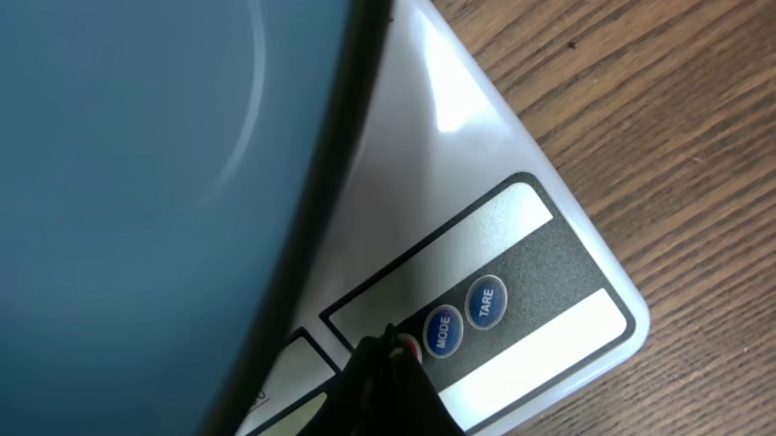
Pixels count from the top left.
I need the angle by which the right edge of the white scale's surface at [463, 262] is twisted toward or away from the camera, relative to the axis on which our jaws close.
3 deg toward the camera
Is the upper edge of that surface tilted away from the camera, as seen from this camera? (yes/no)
No
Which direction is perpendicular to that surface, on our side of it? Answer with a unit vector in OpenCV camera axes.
x=-0.06, y=0.18, z=-0.98
